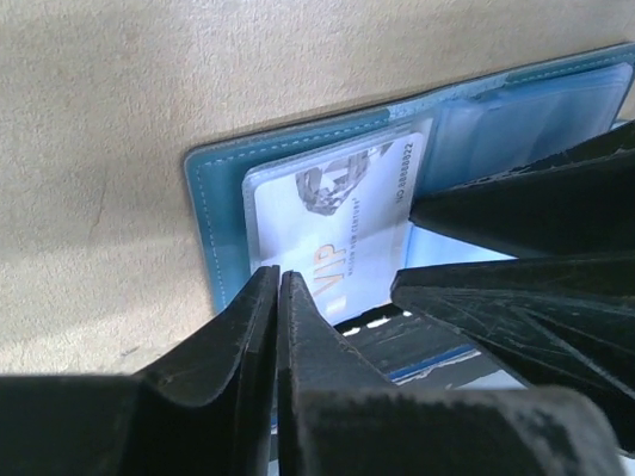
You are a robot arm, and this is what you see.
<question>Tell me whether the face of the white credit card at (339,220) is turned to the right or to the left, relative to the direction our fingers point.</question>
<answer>Right.</answer>
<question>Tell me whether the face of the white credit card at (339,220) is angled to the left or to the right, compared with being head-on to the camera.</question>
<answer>Right.</answer>
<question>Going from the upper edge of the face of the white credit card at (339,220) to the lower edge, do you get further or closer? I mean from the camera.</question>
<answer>Further.</answer>
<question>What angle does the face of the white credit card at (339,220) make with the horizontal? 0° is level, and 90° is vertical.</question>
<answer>3°.</answer>
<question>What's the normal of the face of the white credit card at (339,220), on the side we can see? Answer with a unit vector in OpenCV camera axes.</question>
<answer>x=0.41, y=0.67, z=-0.62</answer>
